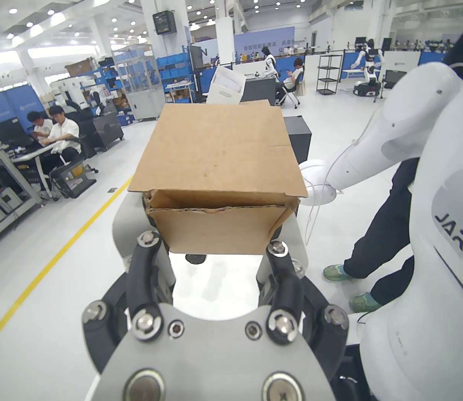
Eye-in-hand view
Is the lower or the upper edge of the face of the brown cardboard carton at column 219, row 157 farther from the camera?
upper
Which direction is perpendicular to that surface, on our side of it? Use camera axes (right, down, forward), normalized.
(0.04, -0.55, -0.84)
